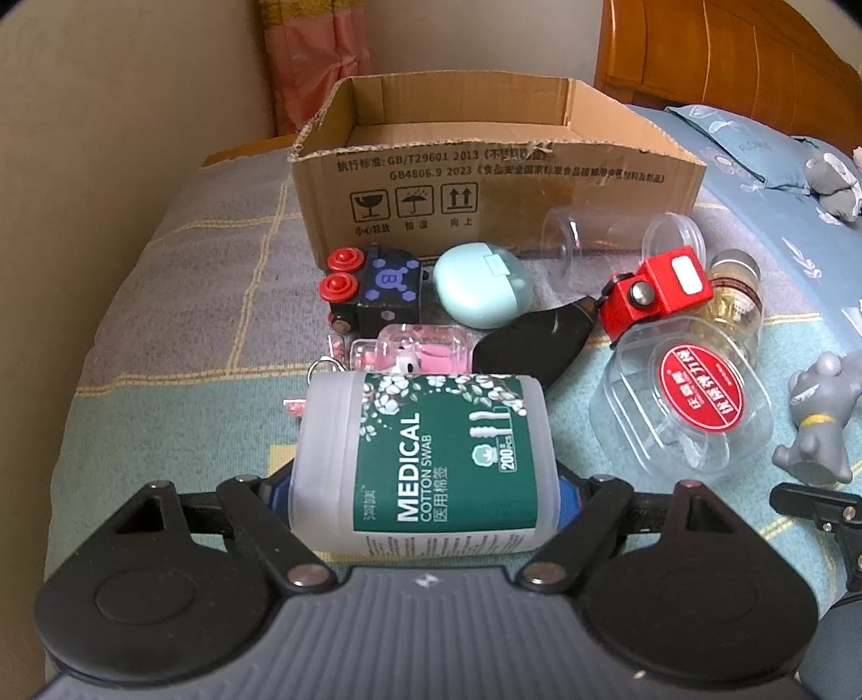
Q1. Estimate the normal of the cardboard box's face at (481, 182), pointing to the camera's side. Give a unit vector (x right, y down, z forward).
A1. [0.10, 0.75, -0.65]

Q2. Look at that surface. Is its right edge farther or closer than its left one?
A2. Farther.

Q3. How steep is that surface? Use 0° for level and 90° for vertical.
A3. 88°.

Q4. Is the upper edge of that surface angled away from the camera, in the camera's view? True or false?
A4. False.

